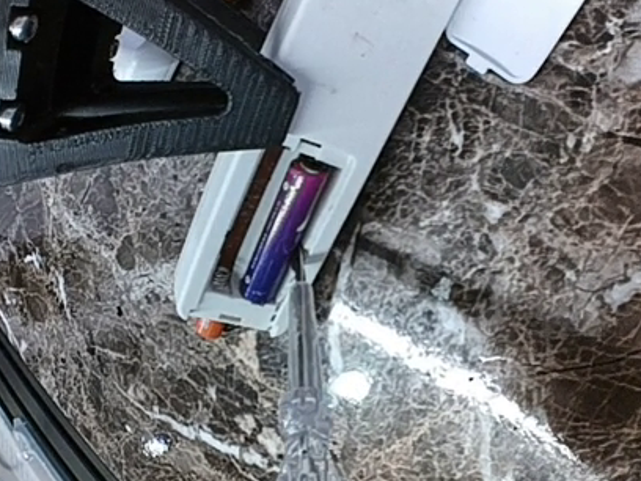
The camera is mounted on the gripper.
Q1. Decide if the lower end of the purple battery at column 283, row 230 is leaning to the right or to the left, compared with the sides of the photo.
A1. Left.

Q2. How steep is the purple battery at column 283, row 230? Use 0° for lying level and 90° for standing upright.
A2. 1 degree.

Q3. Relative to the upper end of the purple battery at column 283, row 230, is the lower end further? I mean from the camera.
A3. Yes.

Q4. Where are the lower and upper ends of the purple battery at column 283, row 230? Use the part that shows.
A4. column 252, row 302 and column 314, row 159

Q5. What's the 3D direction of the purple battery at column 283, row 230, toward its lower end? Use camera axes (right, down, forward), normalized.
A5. x=-0.39, y=0.84, z=0.37

